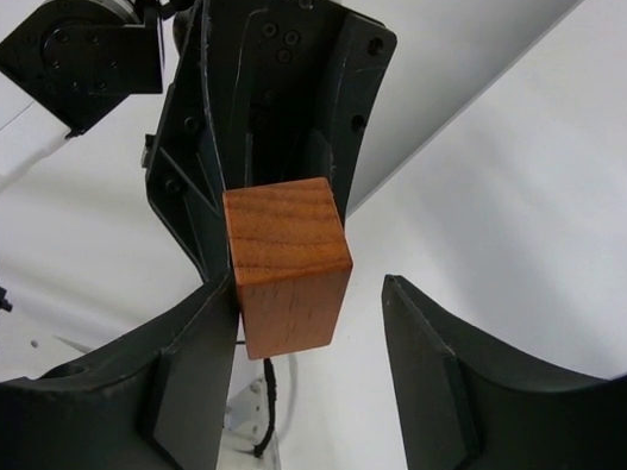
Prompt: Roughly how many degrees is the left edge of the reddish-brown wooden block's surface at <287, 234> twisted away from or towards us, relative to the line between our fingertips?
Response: 4 degrees towards

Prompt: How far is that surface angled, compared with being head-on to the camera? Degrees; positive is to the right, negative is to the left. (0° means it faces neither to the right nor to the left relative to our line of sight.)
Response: 1

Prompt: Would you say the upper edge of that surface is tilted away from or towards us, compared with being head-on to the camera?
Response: away

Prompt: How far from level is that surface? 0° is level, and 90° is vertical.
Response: 49 degrees

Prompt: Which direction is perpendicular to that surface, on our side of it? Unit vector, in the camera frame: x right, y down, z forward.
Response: (0.06, -0.52, -0.85)

